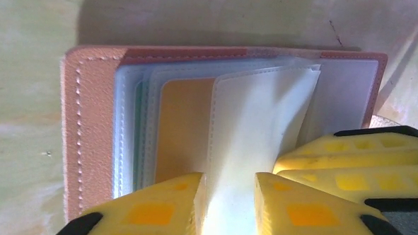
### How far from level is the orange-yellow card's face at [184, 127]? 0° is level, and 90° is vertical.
1 degree

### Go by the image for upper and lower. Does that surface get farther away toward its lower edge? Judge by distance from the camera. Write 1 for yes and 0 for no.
1

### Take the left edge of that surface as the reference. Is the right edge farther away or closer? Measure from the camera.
farther away

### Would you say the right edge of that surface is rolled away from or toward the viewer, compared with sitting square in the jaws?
away from the viewer

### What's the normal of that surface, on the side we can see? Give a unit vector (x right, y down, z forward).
(0.51, 0.39, -0.76)

